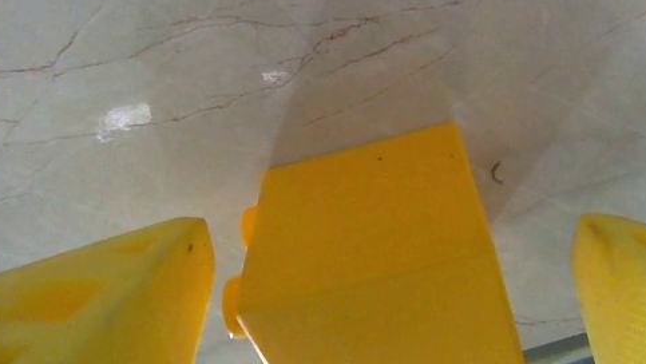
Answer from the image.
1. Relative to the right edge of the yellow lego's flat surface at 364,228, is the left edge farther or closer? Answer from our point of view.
farther
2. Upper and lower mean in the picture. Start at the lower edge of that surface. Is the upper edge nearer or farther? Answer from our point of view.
farther
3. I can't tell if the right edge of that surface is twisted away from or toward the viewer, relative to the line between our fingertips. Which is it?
toward the viewer
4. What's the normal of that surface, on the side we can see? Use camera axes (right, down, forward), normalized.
(-0.32, -0.66, -0.68)
